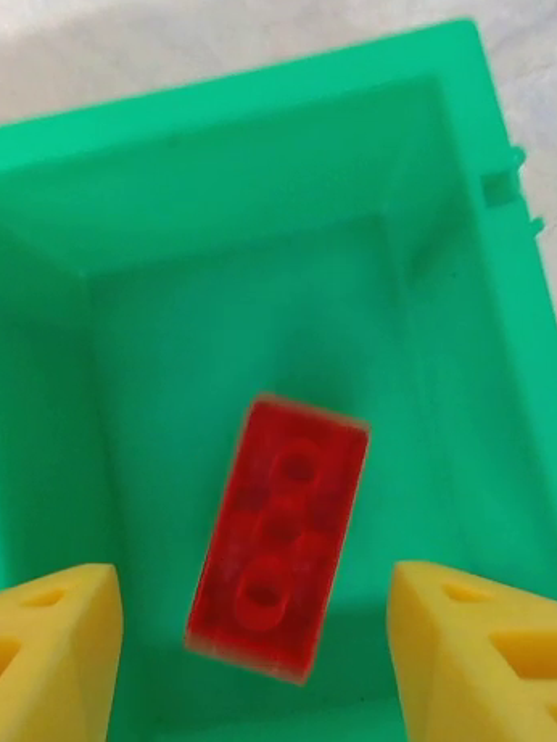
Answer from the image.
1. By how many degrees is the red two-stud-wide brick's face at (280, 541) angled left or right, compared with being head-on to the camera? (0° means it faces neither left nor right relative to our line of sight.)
1° right
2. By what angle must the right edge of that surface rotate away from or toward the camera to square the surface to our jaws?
turn it 1° away from the camera
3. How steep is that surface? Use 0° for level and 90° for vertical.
3°
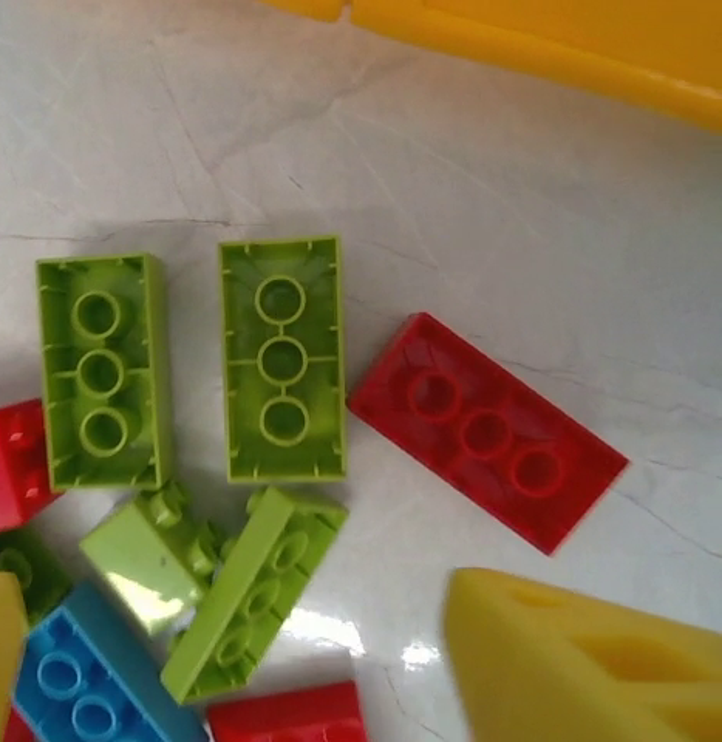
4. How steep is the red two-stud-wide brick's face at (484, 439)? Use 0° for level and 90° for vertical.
2°
